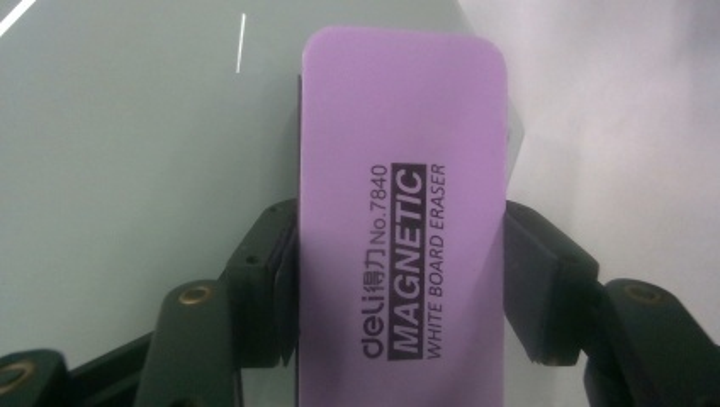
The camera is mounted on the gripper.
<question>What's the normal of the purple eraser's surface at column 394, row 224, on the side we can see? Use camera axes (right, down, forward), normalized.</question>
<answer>[0.09, -0.04, -0.99]</answer>
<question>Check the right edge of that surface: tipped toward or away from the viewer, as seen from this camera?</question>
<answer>Away</answer>
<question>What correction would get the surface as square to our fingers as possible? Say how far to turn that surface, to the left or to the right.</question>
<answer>Turn it 6° left</answer>
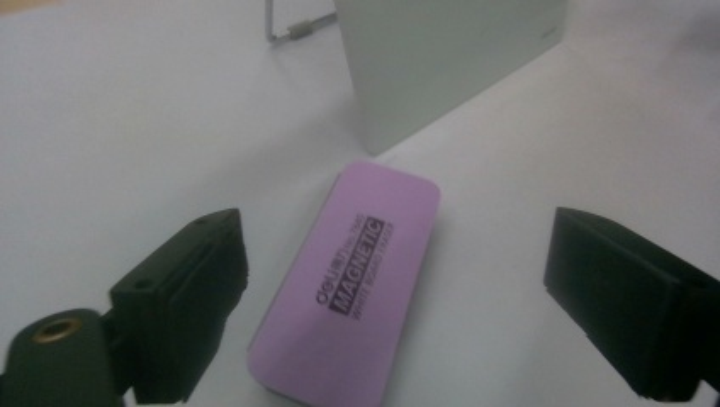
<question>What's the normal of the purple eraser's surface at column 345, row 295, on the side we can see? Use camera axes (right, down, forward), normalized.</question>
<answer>[0.06, -0.56, -0.82]</answer>
